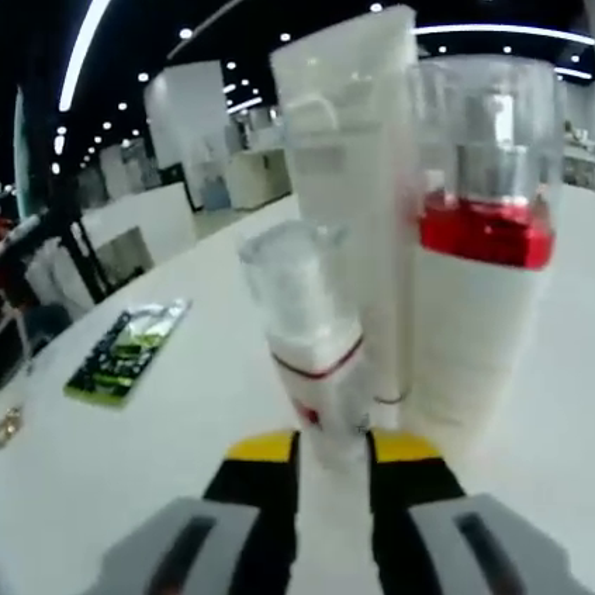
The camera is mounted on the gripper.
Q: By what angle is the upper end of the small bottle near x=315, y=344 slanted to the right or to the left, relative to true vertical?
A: 0 degrees
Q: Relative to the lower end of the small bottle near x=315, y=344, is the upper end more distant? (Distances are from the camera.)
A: no
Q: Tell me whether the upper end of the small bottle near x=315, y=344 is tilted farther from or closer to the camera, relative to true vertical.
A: farther
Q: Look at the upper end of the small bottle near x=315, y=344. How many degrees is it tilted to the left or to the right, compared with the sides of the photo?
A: left by 15 degrees
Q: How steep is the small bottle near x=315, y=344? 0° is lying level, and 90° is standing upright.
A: 80 degrees
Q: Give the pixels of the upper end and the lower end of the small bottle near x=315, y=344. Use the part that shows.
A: x=283, y=222 and x=350, y=464
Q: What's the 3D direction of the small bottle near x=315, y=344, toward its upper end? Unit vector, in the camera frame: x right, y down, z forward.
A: x=-0.24, y=-0.89, z=-0.38
